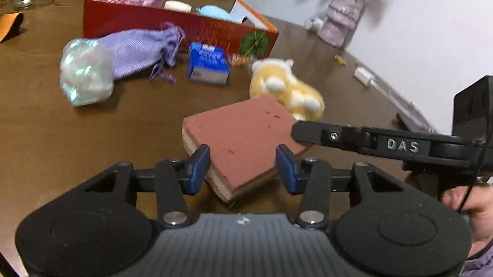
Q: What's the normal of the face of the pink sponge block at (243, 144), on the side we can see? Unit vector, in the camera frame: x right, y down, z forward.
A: (0.26, -0.65, -0.72)
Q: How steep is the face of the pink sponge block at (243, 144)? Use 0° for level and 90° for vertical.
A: 7 degrees
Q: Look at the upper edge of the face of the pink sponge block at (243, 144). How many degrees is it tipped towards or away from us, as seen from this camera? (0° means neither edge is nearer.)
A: 41 degrees away from us
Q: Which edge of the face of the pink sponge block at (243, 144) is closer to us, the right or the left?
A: the left edge
